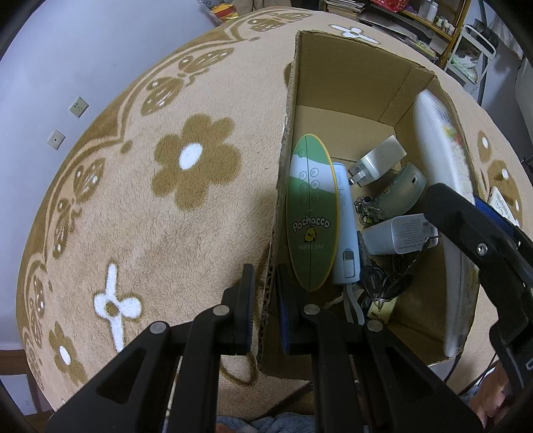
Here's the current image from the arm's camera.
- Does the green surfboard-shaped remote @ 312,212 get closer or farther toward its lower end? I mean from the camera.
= Closer.
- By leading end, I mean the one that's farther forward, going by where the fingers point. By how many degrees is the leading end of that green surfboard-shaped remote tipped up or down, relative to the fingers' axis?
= Up by 63°.
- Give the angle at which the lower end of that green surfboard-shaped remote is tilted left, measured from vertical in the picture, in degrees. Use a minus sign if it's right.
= -1
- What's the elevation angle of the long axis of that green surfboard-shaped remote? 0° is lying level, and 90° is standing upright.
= 2°.
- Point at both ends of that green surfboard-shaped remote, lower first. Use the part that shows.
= 310,290 and 308,134
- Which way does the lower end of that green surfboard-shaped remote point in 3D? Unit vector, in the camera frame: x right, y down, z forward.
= x=-0.03, y=0.98, z=-0.20
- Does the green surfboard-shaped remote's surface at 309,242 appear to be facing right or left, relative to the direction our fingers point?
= Left.
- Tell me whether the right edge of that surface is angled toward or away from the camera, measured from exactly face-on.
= Toward.
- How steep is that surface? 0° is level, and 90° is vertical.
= 21°.
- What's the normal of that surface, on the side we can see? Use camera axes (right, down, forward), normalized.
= x=-0.41, y=-0.10, z=-0.91
